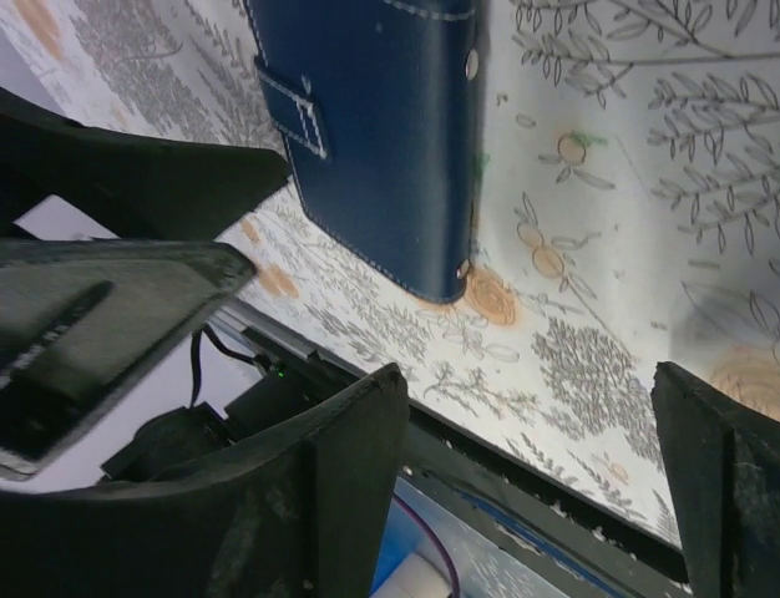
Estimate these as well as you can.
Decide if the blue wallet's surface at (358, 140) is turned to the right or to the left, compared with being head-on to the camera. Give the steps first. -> Normal (right, down, forward): [-0.69, 0.60, -0.41]
Result: Left.
